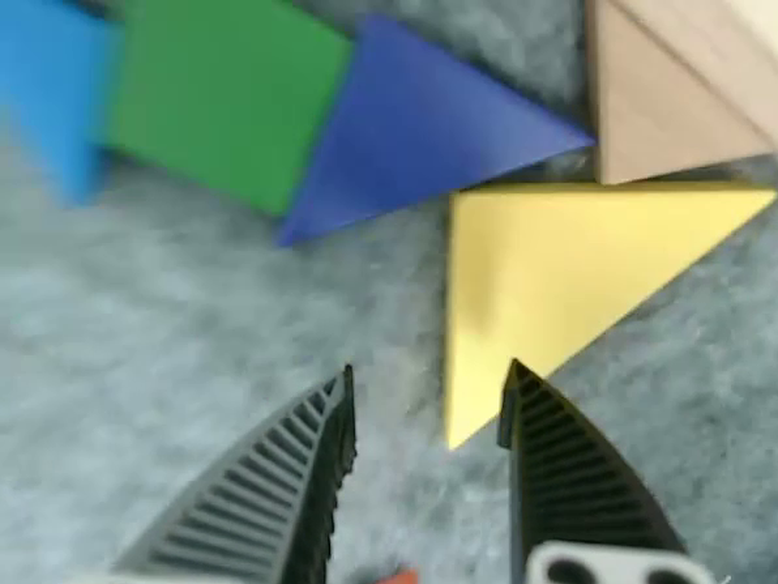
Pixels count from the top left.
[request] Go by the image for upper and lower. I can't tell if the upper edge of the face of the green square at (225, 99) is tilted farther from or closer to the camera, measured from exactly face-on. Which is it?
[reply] closer
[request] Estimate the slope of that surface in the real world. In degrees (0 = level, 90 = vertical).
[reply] 0°
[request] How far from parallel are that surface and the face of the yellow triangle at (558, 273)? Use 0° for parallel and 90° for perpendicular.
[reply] 1°
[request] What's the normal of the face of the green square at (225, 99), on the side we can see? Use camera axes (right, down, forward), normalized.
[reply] (0.05, 0.46, -0.89)
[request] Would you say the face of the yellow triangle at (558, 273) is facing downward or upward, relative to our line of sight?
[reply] down
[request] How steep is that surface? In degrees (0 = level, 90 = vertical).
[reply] 1°
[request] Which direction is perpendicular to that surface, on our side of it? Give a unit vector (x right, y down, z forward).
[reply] (0.04, 0.47, -0.88)
